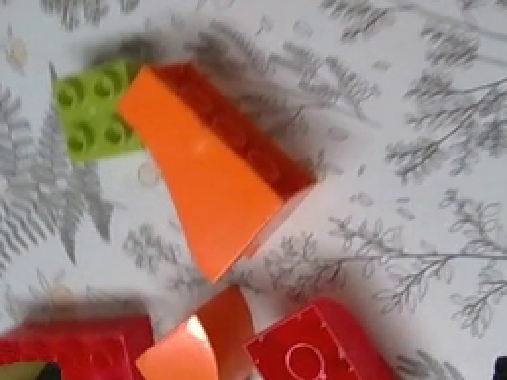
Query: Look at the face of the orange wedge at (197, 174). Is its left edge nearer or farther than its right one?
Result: farther
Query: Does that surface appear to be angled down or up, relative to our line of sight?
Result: down
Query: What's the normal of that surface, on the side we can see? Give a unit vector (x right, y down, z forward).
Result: [-0.40, 0.21, -0.89]
